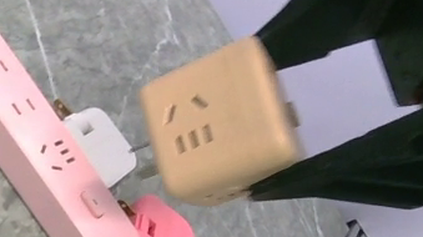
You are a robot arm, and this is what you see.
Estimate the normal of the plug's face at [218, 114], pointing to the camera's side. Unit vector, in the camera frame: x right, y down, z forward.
(-0.32, -0.24, -0.92)
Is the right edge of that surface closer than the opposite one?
yes
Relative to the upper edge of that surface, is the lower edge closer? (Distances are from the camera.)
yes
